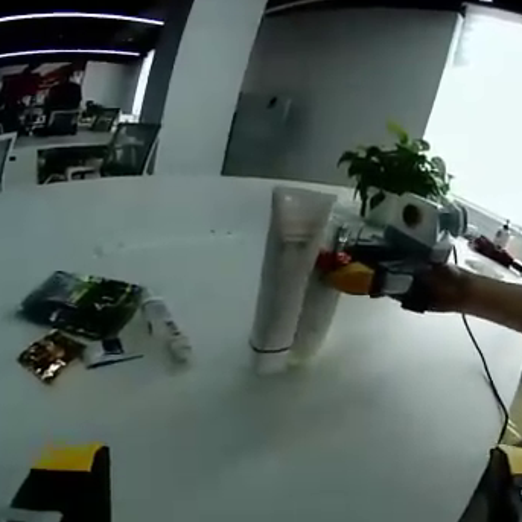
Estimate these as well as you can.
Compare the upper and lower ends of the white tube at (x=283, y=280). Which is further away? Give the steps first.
Ends: lower (x=265, y=373); upper (x=303, y=188)
Axis, upper to lower (right, down, forward): (-0.15, 0.91, 0.39)
Result: Lower.
